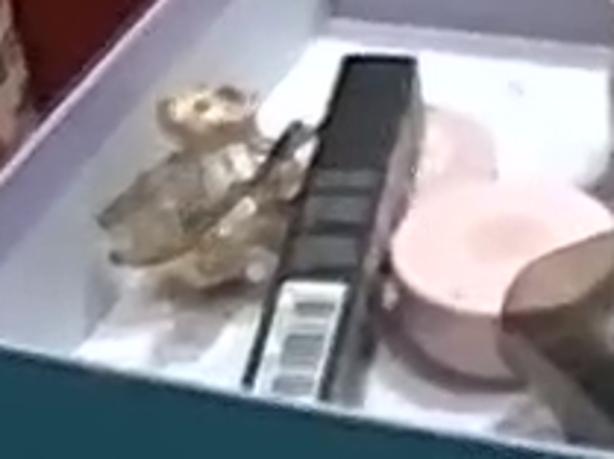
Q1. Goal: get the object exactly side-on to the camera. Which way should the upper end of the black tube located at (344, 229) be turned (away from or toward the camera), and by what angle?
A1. Turn it 45 degrees toward the camera

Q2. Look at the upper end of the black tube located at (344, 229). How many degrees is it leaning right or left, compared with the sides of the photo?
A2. 15 degrees right

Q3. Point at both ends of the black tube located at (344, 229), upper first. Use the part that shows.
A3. (392, 54) and (297, 405)

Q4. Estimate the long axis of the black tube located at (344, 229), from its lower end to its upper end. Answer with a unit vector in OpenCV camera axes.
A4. x=0.20, y=-0.69, z=0.70

